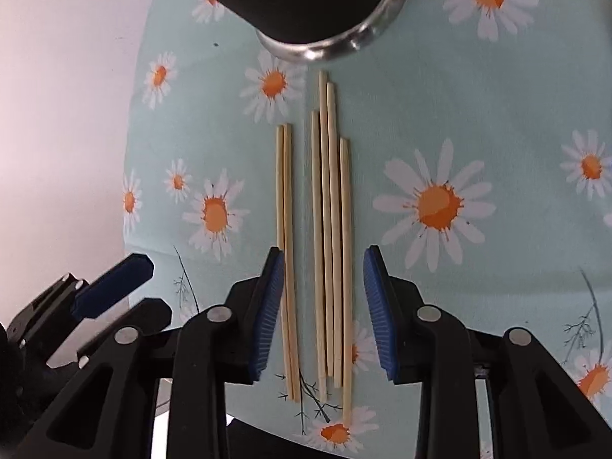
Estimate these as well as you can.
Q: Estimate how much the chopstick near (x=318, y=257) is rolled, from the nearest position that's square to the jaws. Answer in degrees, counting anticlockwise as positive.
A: 2
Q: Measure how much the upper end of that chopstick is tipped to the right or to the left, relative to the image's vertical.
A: left by 2°
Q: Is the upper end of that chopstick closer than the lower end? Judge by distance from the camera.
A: yes
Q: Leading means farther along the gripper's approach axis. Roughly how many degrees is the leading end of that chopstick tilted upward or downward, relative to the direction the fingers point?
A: up by 71°
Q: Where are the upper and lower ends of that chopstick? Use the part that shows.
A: (x=314, y=111) and (x=323, y=402)
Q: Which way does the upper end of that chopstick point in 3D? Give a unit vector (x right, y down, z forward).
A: [-0.03, -1.00, -0.08]
